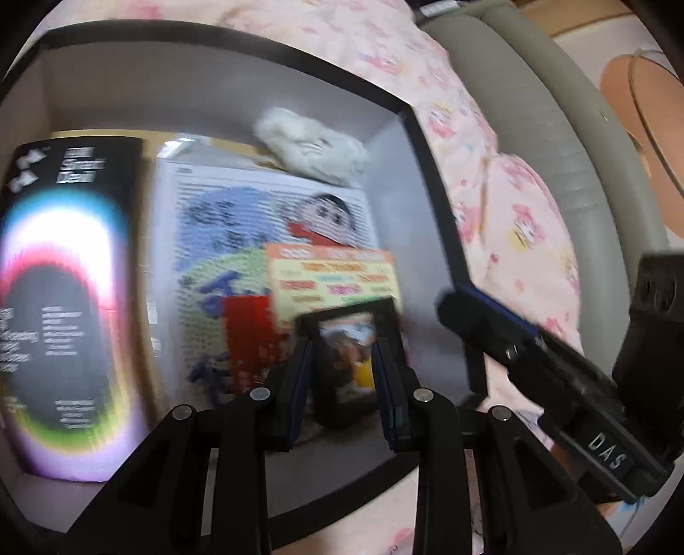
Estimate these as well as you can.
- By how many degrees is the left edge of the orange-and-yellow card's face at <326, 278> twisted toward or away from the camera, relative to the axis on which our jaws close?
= Toward by 35 deg.
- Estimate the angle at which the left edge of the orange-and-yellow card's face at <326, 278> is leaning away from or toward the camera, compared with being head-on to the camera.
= Toward by 34 deg.
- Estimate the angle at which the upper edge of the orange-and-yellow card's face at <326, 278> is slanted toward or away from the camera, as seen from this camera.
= Away by 16 deg.
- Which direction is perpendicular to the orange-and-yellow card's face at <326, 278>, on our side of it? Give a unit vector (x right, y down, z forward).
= x=0.59, y=-0.24, z=-0.77
